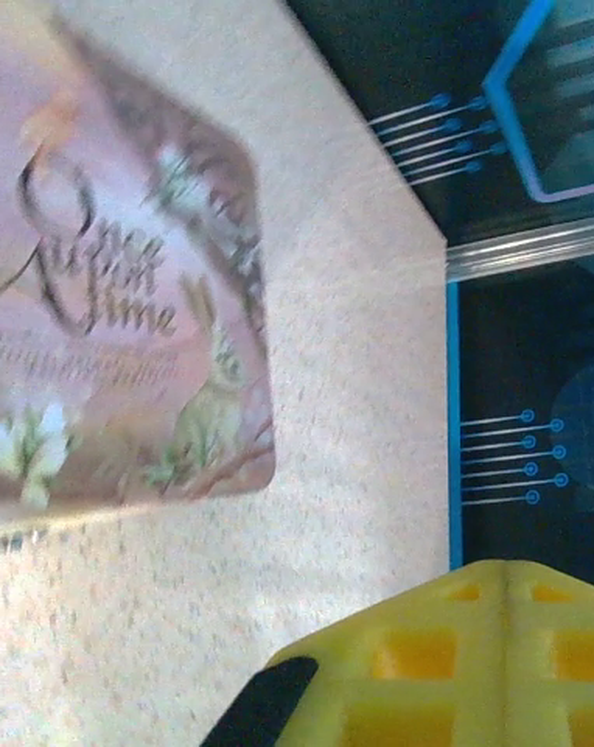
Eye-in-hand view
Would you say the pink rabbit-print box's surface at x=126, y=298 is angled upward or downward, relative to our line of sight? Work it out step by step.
Normal (right, down, forward): [0.82, -0.14, -0.55]
Result: up
